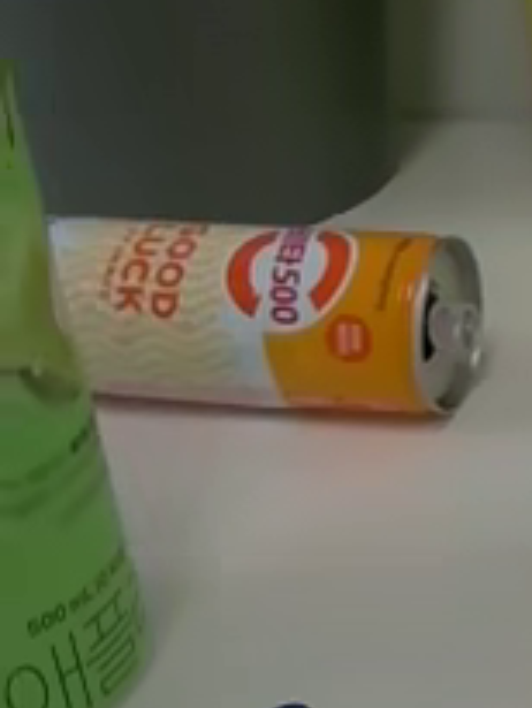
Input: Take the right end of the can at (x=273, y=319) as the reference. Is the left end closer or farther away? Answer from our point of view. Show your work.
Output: Ends: left (x=44, y=307); right (x=479, y=331)
Axis, right to left (right, down, forward): (-0.90, -0.06, 0.44)
Result: Farther away.
